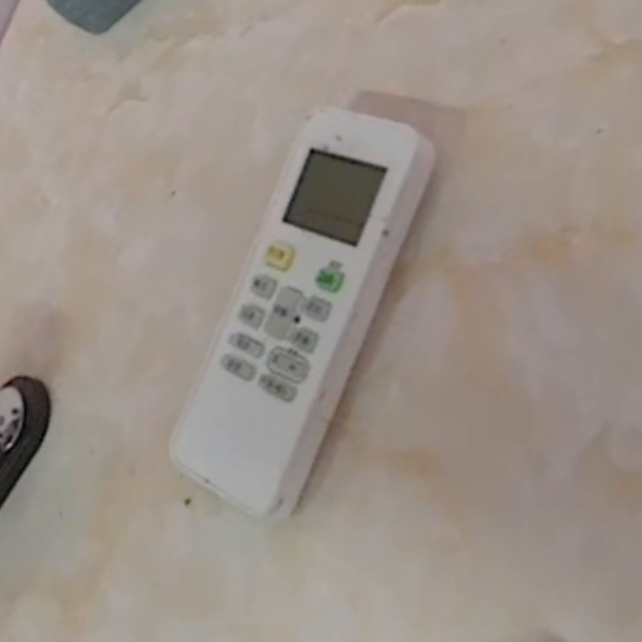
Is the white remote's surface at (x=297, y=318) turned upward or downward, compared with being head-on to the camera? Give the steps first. Normal (right, down, forward): x=-0.59, y=-0.30, z=-0.75
Result: Upward.
